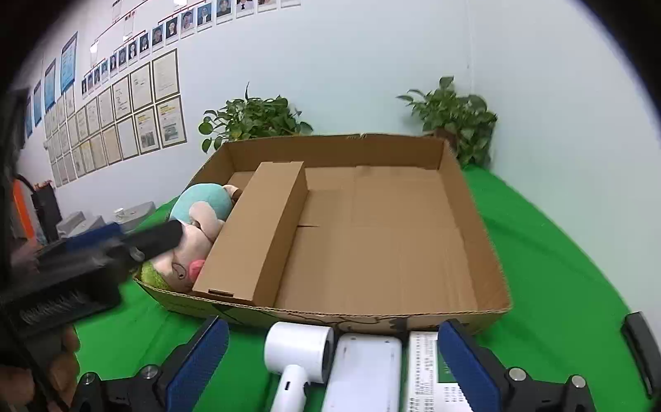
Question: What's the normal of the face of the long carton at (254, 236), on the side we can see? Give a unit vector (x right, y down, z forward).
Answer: [-0.03, -0.76, -0.65]

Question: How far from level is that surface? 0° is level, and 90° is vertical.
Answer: 16 degrees.

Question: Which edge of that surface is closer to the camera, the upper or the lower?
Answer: Lower.

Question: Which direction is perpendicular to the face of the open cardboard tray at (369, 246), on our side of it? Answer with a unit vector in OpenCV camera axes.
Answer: [-0.08, -0.75, -0.66]

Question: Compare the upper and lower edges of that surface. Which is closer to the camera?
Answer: Lower.

